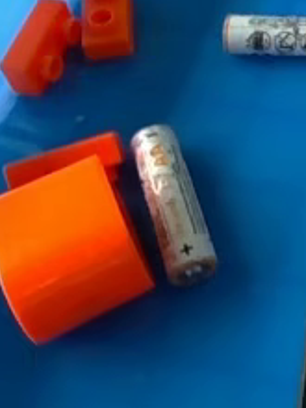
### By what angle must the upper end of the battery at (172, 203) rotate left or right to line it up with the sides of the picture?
Turn it 18° right.

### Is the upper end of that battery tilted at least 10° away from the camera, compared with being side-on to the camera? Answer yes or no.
Yes.

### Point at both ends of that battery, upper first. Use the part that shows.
(148, 127) and (197, 281)

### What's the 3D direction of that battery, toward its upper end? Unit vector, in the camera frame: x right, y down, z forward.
(-0.28, -0.86, 0.44)

